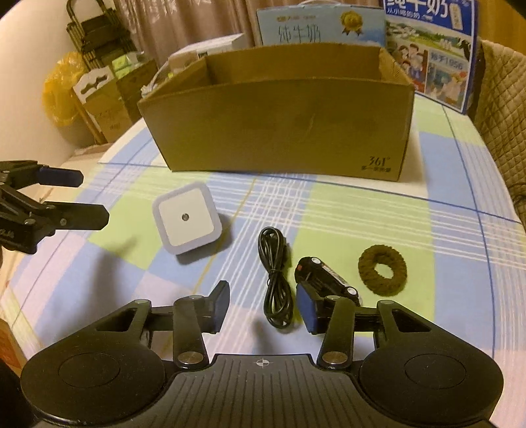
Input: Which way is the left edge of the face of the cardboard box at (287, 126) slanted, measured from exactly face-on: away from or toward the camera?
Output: away
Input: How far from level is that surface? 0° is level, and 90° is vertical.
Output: 89 degrees
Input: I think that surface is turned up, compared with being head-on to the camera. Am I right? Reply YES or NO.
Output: NO
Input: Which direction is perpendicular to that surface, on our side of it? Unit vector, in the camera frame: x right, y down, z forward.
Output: x=-0.25, y=0.77, z=-0.59
